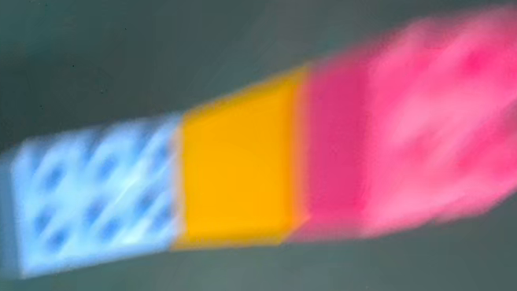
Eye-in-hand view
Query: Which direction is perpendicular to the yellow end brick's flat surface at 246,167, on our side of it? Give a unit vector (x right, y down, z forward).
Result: x=-0.70, y=-0.01, z=-0.72
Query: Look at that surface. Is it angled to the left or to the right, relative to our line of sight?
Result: to the left
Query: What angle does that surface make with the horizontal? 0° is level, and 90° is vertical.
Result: 87 degrees
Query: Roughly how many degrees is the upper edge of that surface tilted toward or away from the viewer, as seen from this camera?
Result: 0 degrees
